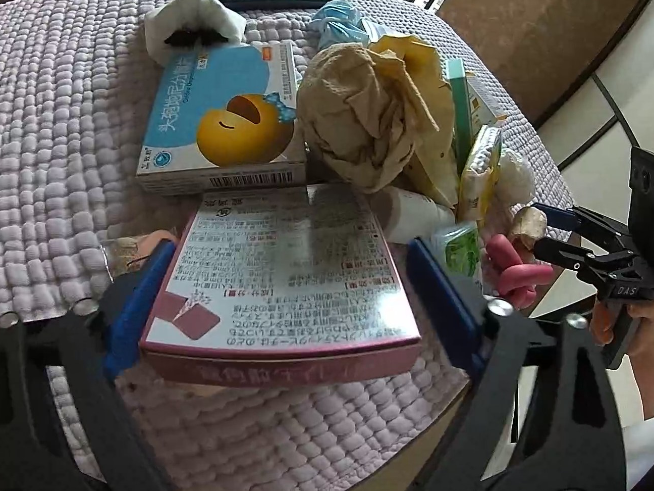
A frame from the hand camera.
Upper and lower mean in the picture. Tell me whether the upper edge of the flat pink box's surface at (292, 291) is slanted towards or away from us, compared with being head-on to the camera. Away from us
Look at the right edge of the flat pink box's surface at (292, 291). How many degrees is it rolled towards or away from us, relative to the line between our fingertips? 3° towards us
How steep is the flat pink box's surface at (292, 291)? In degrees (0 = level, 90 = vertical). 37°
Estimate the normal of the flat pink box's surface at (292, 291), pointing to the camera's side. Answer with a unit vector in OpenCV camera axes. x=0.02, y=-0.77, z=-0.64
